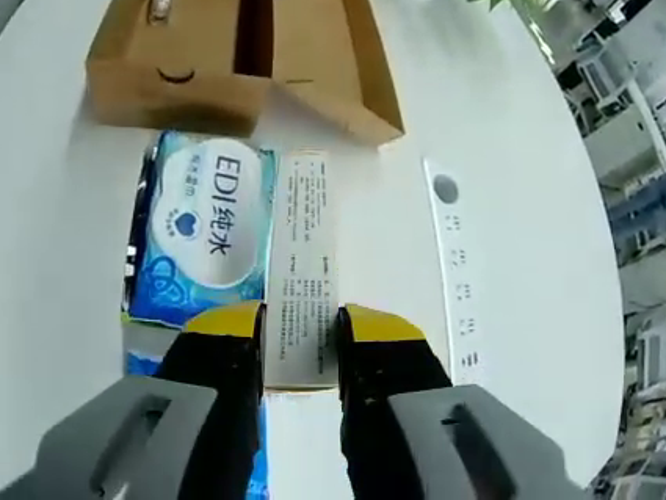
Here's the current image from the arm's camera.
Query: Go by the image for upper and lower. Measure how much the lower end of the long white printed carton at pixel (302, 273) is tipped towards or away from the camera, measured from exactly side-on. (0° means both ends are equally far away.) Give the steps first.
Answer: Ends: lower (298, 394); upper (306, 150)
Axis, upper to lower (right, down, forward): (0.03, 0.87, -0.49)
Result: 29 deg towards the camera
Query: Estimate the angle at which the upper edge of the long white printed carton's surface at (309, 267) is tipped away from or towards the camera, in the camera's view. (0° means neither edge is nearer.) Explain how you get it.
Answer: Normal (right, down, forward): (0.14, -0.50, -0.86)
Result: 27 deg away from the camera
